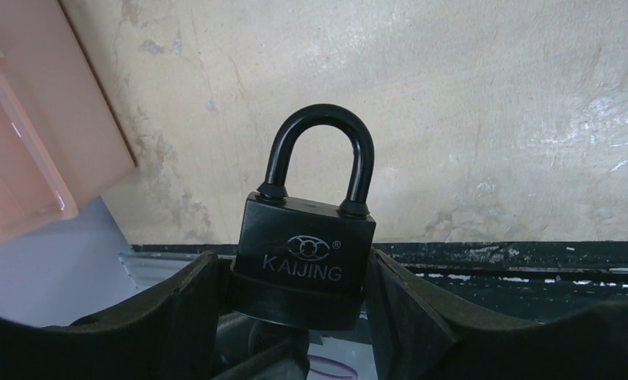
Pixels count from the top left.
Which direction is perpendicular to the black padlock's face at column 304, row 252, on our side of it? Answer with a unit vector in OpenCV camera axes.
(0.07, 0.06, -1.00)
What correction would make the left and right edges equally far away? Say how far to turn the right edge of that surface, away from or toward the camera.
Turn it 3 deg toward the camera
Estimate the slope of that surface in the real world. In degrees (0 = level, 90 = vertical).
40 deg
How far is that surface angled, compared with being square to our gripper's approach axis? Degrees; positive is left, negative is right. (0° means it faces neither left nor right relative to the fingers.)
-2
